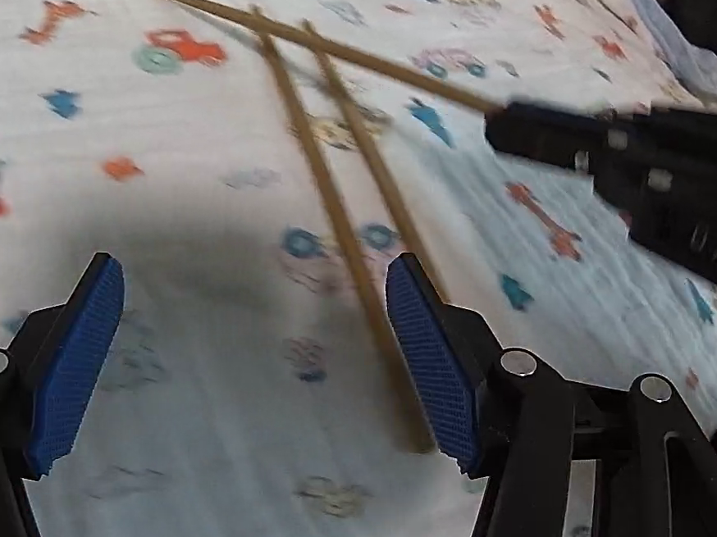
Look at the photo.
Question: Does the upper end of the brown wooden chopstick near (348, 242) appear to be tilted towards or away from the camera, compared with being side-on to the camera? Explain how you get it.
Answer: Ends: upper (262, 32); lower (426, 453)
Axis, lower to upper (right, down, forward): (-0.34, -0.87, 0.36)
Result: away from the camera

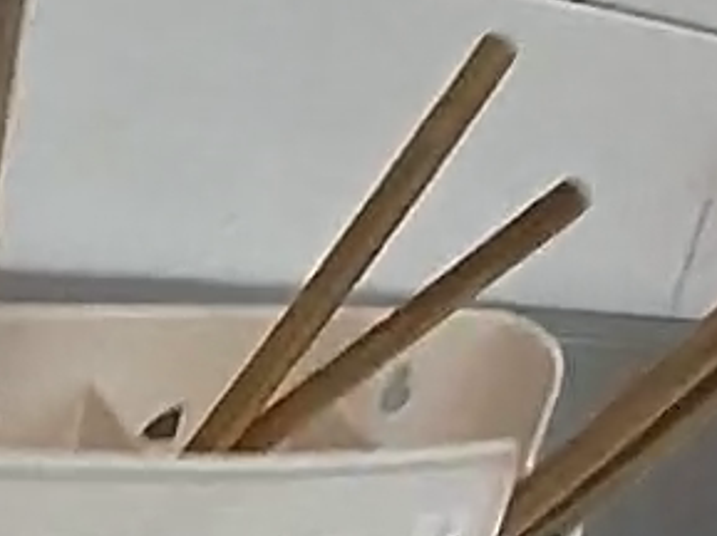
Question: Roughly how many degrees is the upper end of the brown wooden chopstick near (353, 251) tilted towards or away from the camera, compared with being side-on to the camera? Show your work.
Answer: Ends: upper (506, 37); lower (196, 461)
Axis, lower to upper (right, down, forward): (0.60, -0.80, -0.11)
Result: towards the camera by 6 degrees

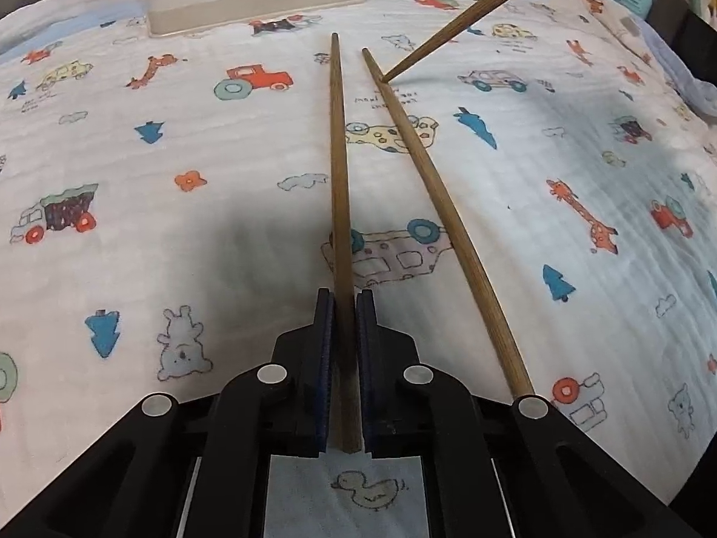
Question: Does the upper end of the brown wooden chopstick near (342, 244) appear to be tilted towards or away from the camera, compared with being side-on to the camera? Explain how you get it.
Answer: Ends: upper (334, 33); lower (351, 453)
Axis, lower to upper (right, down, forward): (-0.06, -0.89, 0.45)
Result: away from the camera

